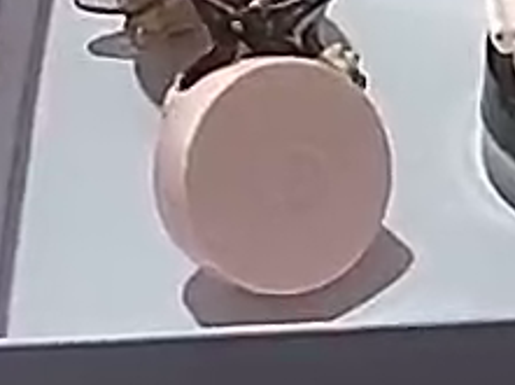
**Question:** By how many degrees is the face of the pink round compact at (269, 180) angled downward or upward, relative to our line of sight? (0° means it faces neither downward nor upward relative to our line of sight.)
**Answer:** 6° down.

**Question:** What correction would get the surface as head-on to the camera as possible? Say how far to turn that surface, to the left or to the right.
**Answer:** Turn it 23° left.

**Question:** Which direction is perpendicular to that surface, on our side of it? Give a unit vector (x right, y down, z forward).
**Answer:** [0.39, 0.11, -0.92]

